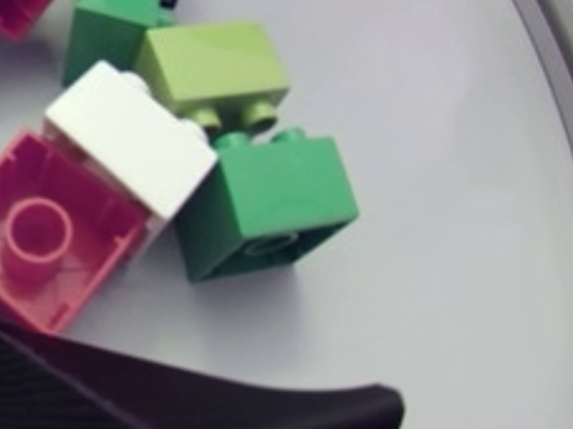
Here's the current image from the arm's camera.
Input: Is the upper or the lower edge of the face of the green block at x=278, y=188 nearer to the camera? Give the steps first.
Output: Normal (right, down, forward): [0.48, -0.36, -0.80]
Result: lower
